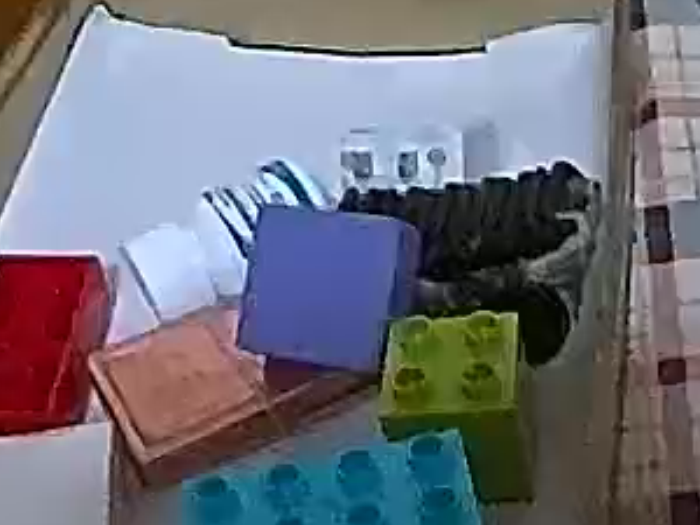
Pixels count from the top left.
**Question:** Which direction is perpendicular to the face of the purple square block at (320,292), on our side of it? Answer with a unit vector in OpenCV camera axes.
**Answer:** x=-0.33, y=-0.07, z=-0.94

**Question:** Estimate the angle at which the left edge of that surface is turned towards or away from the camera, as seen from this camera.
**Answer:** 20° away

